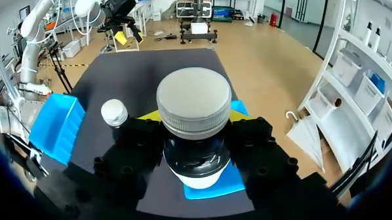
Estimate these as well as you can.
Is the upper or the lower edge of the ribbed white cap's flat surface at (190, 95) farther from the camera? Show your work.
Normal (right, down, forward): (-0.01, -0.52, -0.85)
Result: upper
